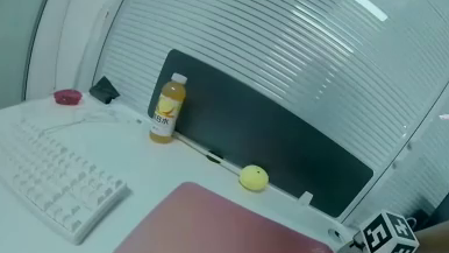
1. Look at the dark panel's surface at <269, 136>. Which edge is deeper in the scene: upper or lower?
lower
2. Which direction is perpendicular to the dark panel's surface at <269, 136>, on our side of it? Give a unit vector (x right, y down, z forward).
[-0.34, 0.12, -0.93]
